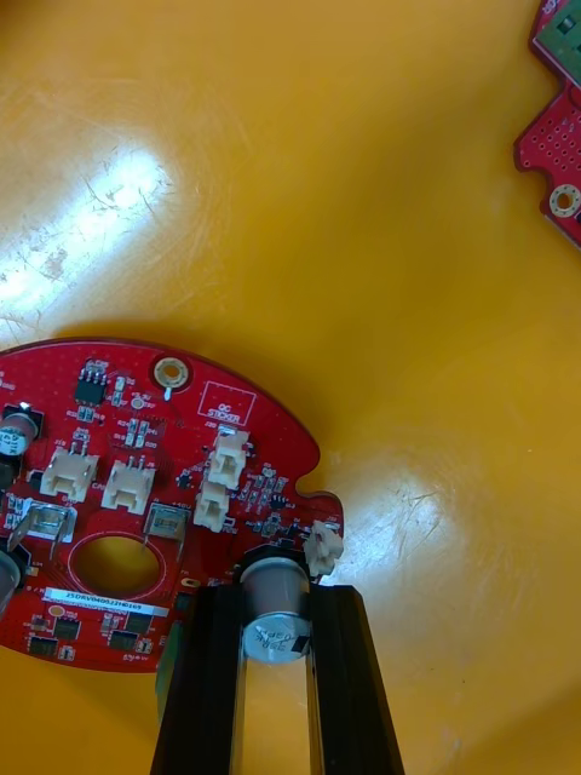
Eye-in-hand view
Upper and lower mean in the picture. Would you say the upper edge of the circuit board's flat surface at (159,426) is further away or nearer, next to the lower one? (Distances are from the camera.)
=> Nearer
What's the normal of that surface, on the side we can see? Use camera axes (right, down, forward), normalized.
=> (0.13, 0.39, -0.91)
